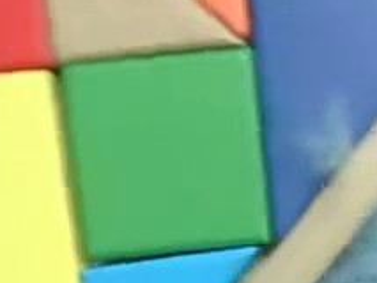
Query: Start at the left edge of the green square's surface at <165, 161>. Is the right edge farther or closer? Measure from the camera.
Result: closer
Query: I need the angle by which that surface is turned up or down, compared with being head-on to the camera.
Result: 2° up
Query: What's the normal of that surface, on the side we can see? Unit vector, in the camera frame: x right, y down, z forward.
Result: x=-0.21, y=-0.05, z=-0.98
